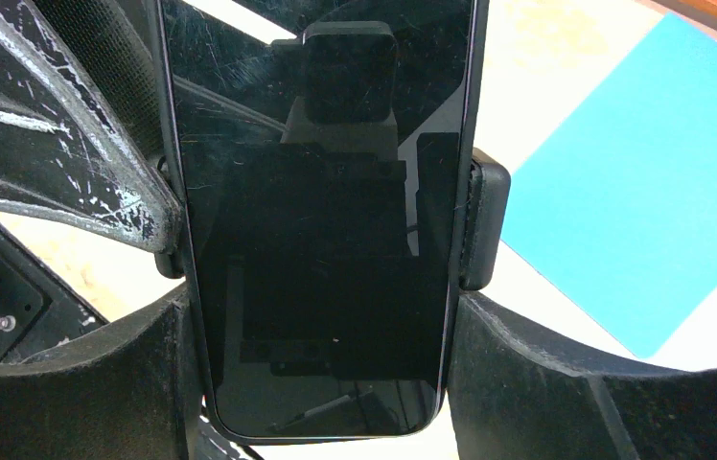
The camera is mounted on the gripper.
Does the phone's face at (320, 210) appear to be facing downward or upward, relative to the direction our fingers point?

Upward

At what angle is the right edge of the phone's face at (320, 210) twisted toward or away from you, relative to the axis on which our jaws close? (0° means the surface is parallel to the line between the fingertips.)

2° away from me

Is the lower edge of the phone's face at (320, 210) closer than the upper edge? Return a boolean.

False

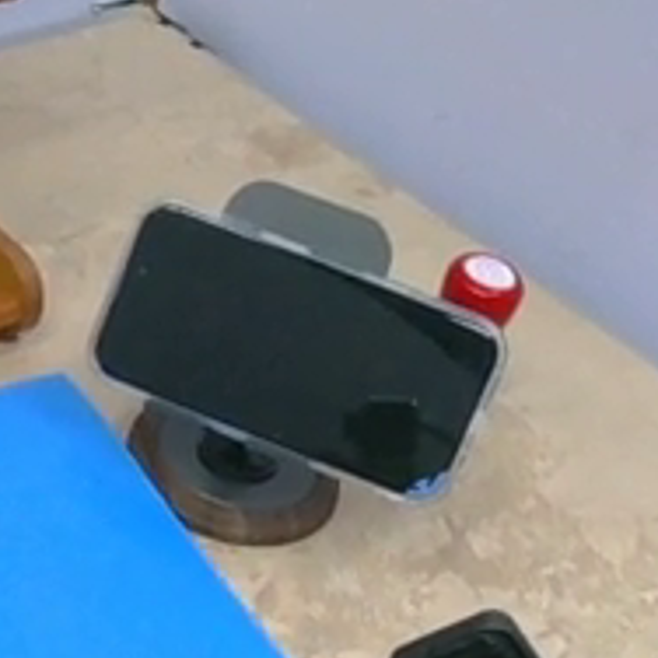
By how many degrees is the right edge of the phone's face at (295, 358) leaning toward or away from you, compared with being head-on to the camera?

3° toward me

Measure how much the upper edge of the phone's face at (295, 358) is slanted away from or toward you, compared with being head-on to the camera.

2° toward me

